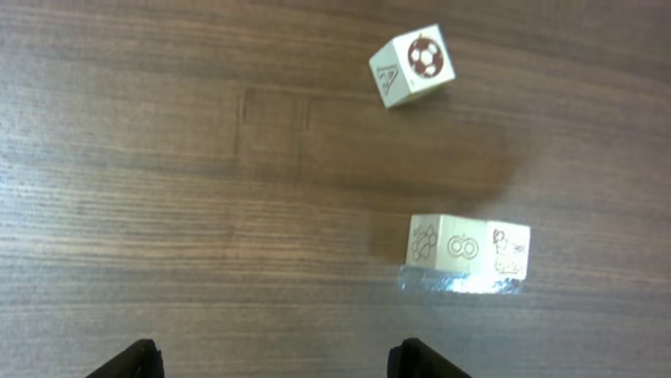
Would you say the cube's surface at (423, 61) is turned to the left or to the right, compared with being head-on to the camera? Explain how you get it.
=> Normal (right, down, forward): x=0.33, y=-0.08, z=-0.94
Result: right
